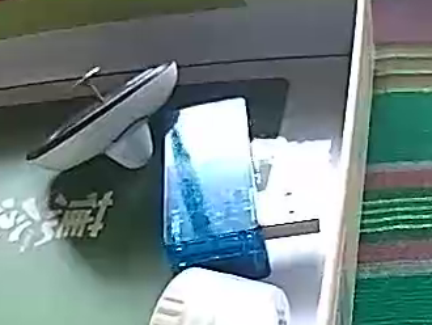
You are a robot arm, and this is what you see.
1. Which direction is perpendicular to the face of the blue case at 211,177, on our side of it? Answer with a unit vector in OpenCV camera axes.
(-0.23, -0.76, -0.61)
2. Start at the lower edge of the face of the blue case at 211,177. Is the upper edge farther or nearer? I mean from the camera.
farther
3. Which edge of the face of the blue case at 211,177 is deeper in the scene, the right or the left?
left
